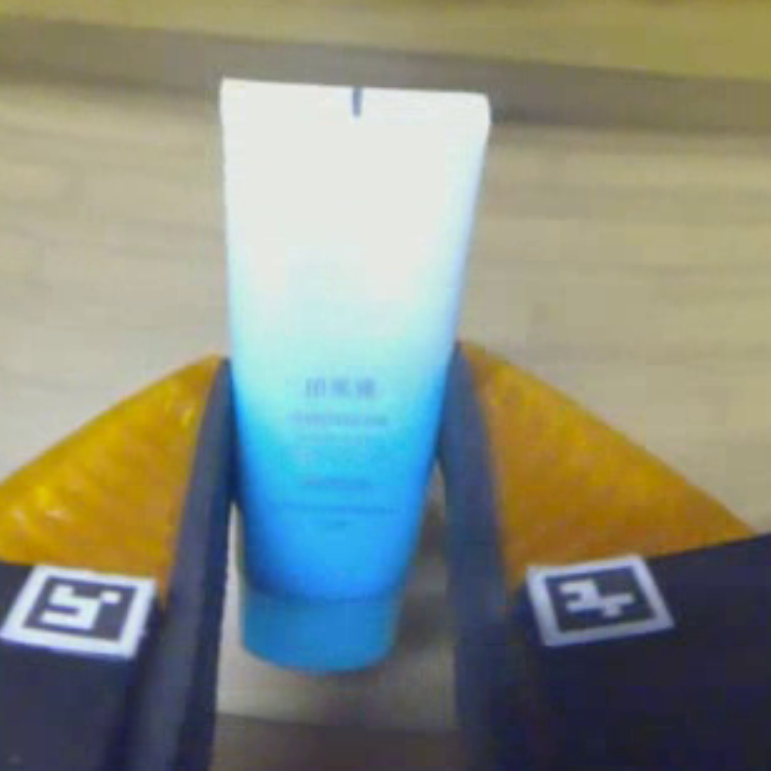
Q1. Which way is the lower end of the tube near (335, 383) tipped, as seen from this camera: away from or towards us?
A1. Away.

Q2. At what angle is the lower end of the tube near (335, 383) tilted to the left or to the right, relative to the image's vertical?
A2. 5 deg left.

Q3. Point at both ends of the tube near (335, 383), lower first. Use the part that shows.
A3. (308, 673) and (359, 86)

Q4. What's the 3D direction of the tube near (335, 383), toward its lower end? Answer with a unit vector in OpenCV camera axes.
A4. (-0.08, 0.86, 0.51)

